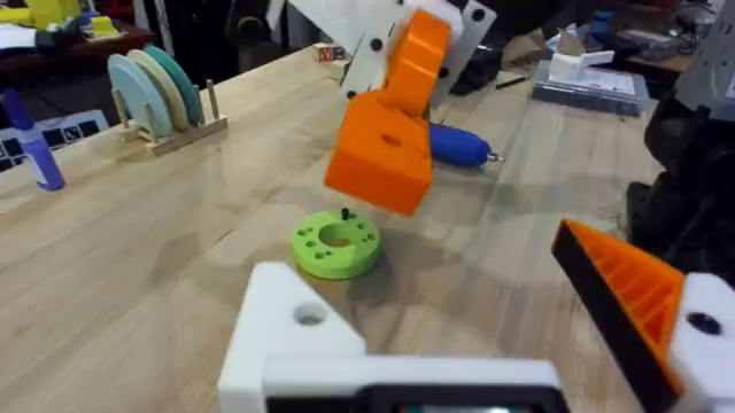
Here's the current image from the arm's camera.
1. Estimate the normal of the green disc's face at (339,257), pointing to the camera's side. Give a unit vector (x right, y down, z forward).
[0.05, -0.80, -0.60]
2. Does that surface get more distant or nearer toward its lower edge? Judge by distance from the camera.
nearer
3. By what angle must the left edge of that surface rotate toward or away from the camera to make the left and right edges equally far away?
turn it 1 degree away from the camera
